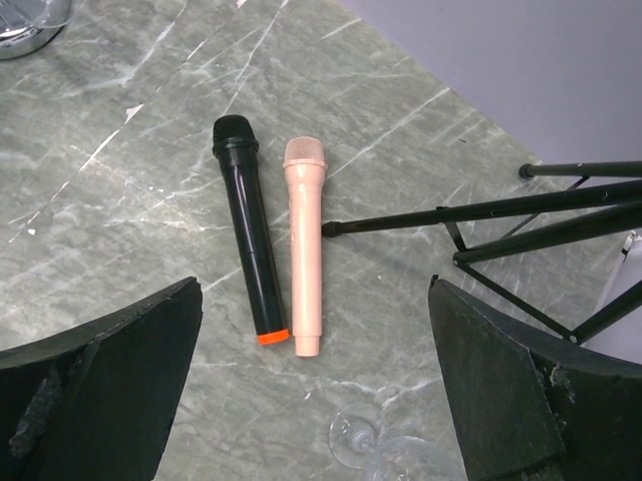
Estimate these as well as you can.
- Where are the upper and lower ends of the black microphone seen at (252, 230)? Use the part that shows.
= (230, 115) and (274, 342)
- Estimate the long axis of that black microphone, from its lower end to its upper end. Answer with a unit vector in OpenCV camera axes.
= [-0.20, -0.98, 0.06]
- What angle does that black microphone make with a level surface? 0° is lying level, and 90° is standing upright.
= 4 degrees.
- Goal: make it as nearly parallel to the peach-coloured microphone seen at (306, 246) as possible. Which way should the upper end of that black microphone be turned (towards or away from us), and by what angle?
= 0 degrees.
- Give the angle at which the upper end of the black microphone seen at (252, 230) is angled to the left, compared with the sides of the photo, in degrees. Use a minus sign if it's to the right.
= 11
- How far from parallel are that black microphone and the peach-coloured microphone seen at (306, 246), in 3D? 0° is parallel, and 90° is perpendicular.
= 11 degrees.
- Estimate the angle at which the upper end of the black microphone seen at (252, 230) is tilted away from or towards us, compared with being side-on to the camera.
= Away by 7 degrees.
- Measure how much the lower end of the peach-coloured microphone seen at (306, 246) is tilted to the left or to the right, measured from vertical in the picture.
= Right by 1 degree.
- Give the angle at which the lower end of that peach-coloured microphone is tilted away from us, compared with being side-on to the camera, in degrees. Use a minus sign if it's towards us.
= -4
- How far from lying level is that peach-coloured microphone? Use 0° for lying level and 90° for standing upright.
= 5 degrees.
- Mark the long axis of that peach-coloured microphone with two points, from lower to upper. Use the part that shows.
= (307, 356) and (304, 137)
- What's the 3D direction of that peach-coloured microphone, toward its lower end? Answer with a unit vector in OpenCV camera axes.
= [0.01, 1.00, -0.09]
